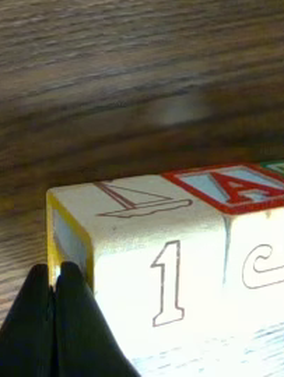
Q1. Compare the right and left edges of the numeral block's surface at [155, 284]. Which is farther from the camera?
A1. the right edge

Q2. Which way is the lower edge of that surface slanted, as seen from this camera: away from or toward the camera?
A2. away from the camera

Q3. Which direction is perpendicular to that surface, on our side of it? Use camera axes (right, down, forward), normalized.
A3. x=0.39, y=0.32, z=-0.86

